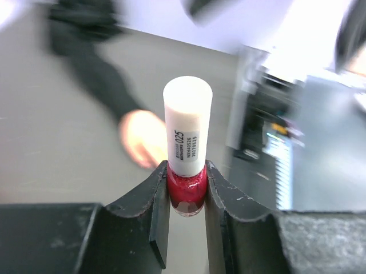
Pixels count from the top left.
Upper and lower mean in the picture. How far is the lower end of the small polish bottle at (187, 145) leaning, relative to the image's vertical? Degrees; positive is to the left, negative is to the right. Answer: -1
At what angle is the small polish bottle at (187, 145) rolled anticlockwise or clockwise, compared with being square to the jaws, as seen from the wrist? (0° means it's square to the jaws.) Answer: 0 degrees
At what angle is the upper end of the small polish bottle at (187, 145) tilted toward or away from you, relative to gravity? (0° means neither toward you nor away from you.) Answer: 14 degrees away
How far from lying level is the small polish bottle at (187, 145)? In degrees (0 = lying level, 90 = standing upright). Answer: 73 degrees
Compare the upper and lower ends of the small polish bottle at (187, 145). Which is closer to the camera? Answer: upper
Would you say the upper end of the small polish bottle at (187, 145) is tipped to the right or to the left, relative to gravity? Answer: left
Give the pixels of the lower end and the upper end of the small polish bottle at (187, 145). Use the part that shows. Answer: (188, 216) and (187, 76)
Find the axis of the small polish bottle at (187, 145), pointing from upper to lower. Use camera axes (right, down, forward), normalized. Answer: [0.02, 0.76, 0.65]
